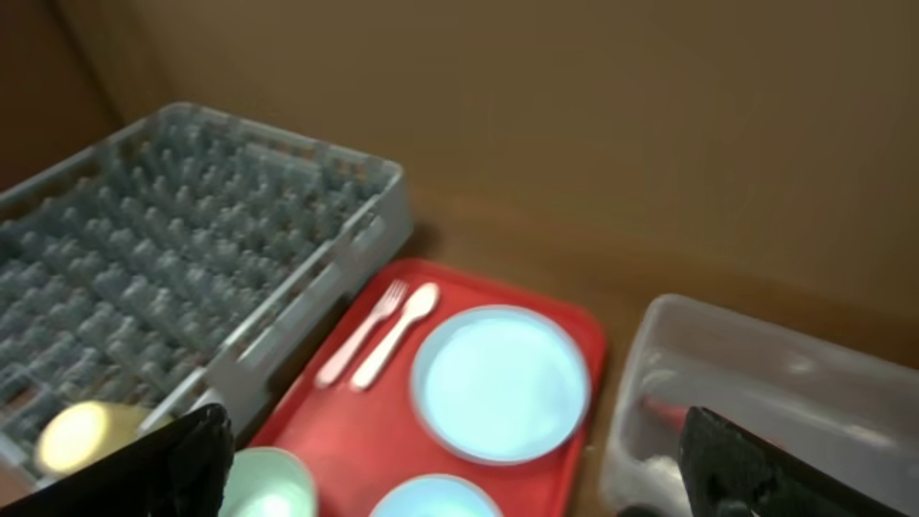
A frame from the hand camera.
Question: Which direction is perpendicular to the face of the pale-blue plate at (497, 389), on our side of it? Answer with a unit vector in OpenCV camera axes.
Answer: [-0.05, -0.69, -0.73]

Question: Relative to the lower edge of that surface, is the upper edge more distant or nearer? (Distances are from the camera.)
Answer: more distant

